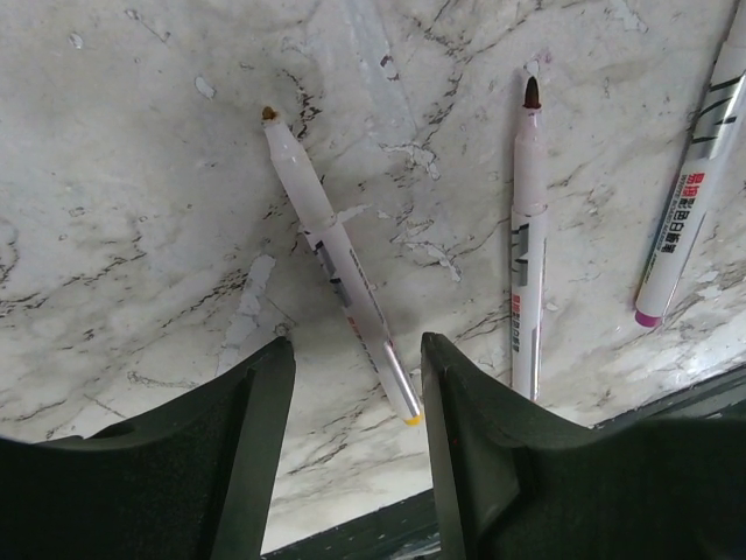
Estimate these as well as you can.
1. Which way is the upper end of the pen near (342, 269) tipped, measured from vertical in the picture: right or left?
Left.
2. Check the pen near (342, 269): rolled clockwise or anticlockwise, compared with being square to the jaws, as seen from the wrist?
Anticlockwise.
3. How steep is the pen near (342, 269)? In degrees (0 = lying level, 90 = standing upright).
3 deg.
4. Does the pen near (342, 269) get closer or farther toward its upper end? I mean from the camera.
Closer.
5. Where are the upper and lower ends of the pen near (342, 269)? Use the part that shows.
(265, 107) and (415, 424)
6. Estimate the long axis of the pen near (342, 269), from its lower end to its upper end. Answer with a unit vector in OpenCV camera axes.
[-0.31, -0.73, -0.61]
